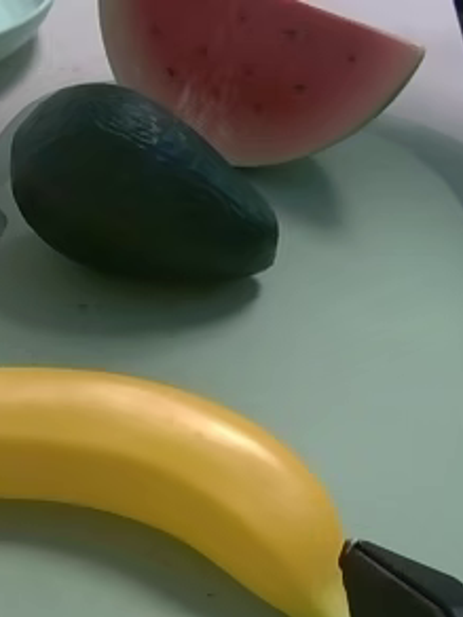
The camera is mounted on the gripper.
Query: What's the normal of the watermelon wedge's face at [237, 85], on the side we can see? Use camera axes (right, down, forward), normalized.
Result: x=-0.29, y=0.22, z=-0.93
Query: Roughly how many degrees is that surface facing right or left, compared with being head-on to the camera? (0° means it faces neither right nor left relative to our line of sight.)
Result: left by 17°
